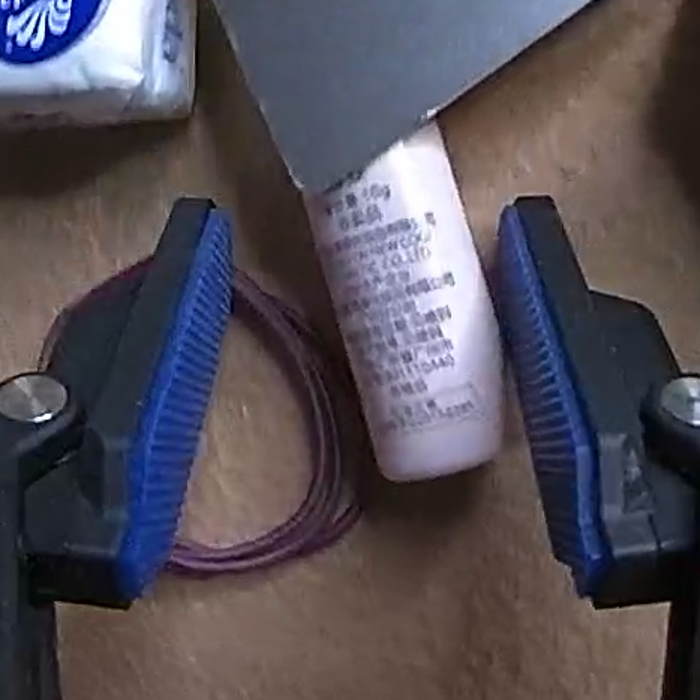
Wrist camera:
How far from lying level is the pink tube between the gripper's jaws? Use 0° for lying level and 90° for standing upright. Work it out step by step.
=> Ends: upper [367, 139]; lower [457, 474]
Axis, lower to upper (right, down, forward): (-0.25, -0.96, -0.15)
Up: (-0.26, 0.11, -0.96)
Result: 6°
